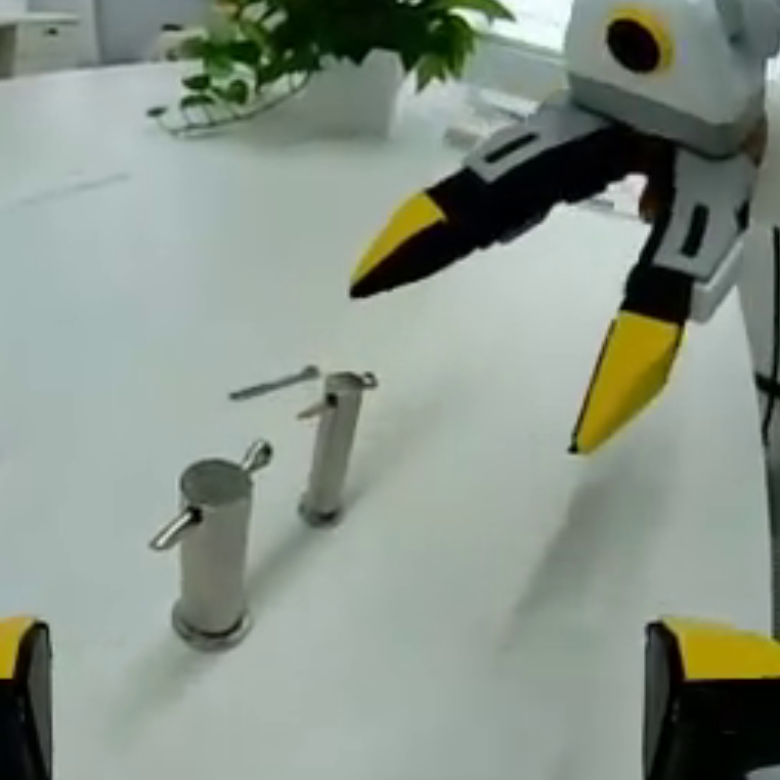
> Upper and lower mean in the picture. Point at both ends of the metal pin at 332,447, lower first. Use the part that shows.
318,526 and 346,369
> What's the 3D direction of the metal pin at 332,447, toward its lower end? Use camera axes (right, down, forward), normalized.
x=-0.19, y=0.81, z=0.55
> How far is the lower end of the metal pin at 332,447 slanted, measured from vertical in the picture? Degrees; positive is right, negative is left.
-10
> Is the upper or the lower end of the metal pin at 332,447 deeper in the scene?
The lower end.
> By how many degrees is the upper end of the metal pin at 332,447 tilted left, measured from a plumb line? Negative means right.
1
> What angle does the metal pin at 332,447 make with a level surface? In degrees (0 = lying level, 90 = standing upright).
89°.
